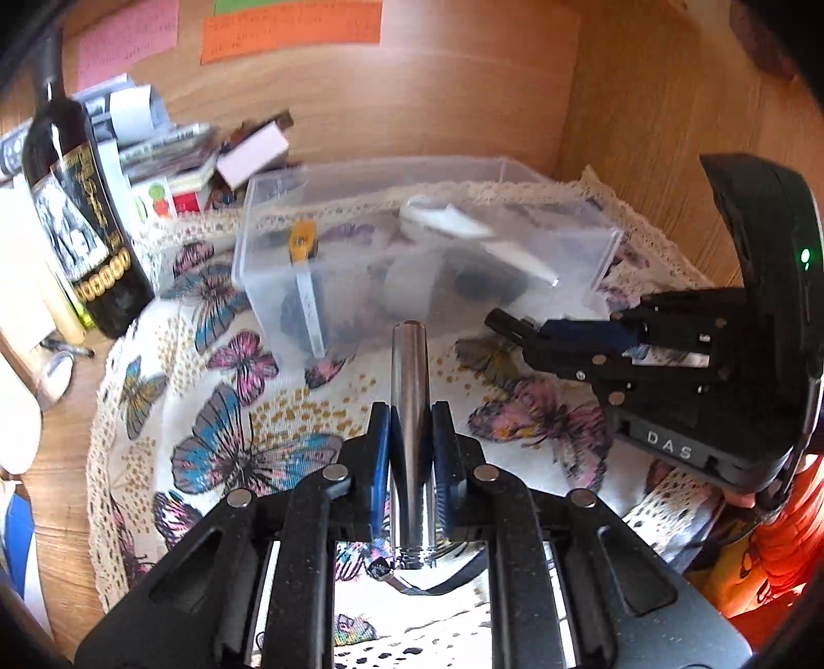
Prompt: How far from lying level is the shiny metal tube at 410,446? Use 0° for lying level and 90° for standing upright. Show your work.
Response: Ends: upper 407,321; lower 414,569
Axis, lower to upper (right, down, forward): x=-0.02, y=-0.82, z=0.57
Up: x=0.07, y=-0.68, z=-0.73
Result: 8 deg

